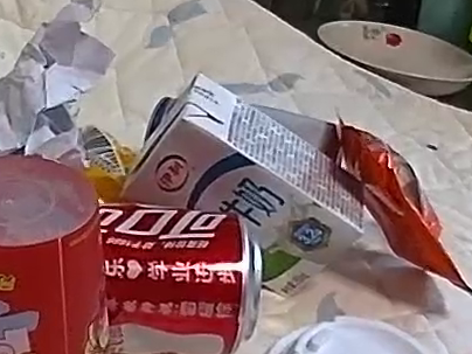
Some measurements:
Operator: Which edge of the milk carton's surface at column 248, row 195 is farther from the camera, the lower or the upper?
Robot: Lower
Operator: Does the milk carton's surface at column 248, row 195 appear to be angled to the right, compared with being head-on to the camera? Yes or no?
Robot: No
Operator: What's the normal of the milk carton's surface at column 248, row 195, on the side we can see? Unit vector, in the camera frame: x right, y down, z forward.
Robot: [-0.14, 0.60, -0.79]
